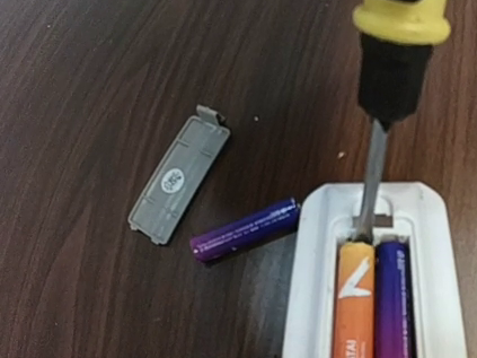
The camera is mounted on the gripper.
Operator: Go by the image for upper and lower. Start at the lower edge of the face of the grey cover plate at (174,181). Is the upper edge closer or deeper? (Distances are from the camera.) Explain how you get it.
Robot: Normal (right, down, forward): x=-0.34, y=-0.41, z=-0.85
Result: deeper
